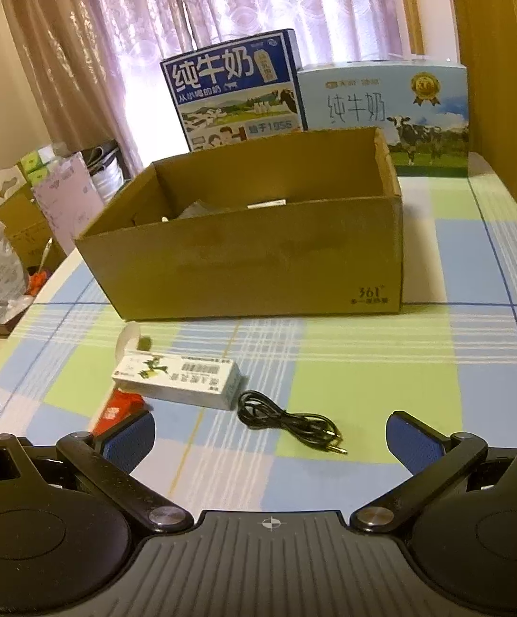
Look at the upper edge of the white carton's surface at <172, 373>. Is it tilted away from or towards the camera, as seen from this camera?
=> away
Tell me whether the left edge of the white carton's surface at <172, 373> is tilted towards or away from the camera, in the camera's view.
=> away
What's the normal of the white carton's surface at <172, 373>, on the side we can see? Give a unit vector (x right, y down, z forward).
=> (-0.22, -0.74, -0.64)
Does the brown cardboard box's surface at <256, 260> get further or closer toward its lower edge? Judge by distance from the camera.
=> further
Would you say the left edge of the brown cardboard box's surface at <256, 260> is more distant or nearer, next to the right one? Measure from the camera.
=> more distant
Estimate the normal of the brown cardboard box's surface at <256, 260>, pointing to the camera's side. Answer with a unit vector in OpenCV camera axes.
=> (-0.19, 0.71, -0.68)
